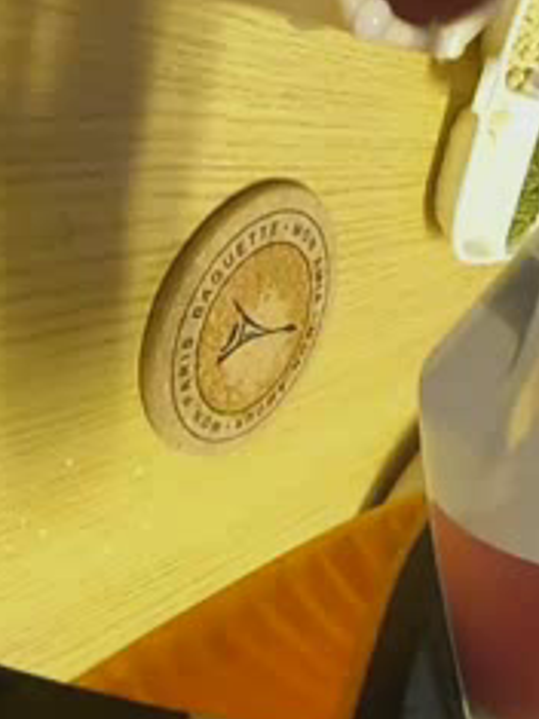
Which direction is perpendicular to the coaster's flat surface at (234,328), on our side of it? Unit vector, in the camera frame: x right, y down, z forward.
x=0.81, y=0.30, z=-0.50

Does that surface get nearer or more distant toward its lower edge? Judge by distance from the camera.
more distant

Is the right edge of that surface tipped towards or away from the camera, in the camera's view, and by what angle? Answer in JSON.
{"direction": "away", "degrees": 56}

